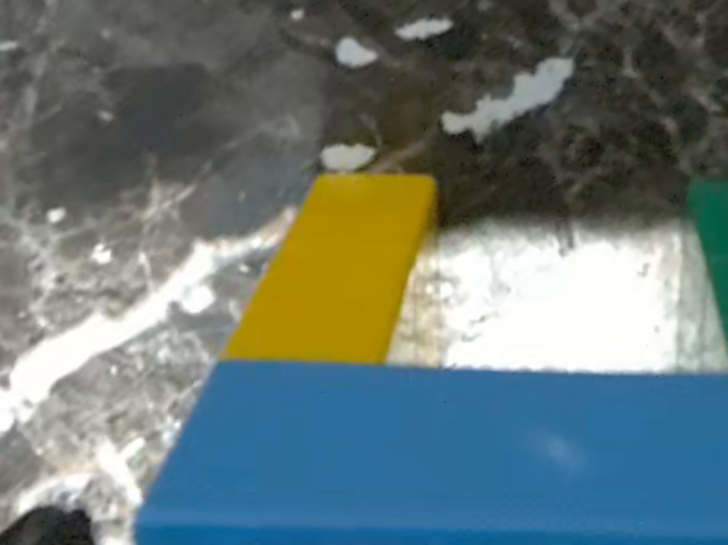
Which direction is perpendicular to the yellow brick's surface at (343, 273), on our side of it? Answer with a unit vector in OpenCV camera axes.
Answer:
(-0.05, -0.87, -0.49)
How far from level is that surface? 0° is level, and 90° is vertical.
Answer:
89 degrees.
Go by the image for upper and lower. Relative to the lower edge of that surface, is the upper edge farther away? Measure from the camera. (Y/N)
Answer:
Y
